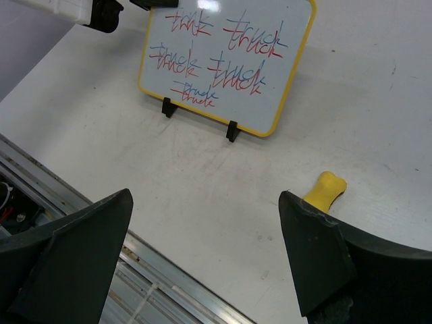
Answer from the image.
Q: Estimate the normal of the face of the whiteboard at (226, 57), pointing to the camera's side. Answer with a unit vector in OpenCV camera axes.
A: [-0.49, 0.19, -0.85]
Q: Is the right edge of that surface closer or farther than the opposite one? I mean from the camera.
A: Closer
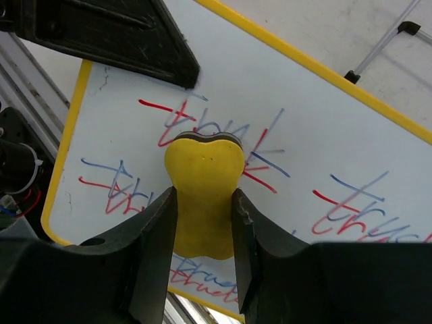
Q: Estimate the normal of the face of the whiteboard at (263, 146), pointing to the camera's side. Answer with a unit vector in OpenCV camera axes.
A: [-0.09, 0.44, -0.89]
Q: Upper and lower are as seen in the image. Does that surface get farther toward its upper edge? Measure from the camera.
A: No
